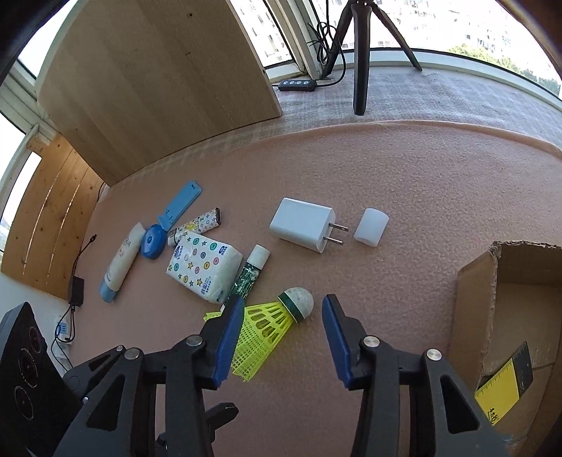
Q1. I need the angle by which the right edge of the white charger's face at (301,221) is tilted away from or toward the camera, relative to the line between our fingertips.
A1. 23° toward the camera

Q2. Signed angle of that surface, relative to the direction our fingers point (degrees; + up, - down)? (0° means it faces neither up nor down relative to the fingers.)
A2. 36

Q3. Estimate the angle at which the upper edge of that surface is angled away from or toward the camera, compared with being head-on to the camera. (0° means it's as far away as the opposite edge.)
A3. 26° away from the camera

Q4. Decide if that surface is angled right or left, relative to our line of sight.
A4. Left

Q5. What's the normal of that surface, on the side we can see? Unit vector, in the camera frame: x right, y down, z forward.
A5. [-0.39, -0.39, -0.83]

